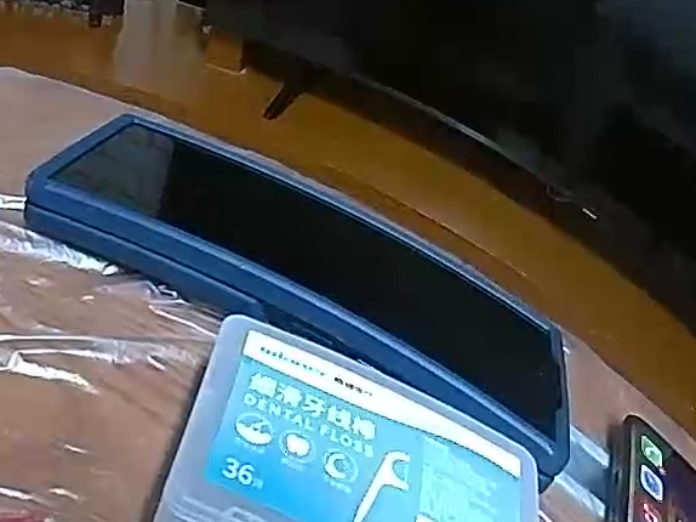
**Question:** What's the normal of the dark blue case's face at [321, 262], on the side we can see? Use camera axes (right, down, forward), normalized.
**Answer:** (0.37, -0.80, -0.47)

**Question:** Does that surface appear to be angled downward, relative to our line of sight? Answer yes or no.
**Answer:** No.

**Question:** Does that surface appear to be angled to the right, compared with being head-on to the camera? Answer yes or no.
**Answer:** Yes.

